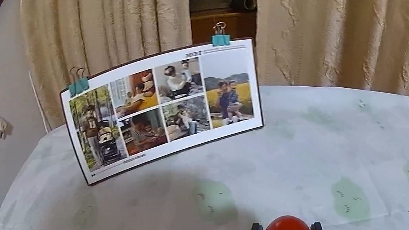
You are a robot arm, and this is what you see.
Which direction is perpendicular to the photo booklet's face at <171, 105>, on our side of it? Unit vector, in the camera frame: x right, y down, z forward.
[0.18, 0.13, -0.97]

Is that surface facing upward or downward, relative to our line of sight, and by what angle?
5° downward

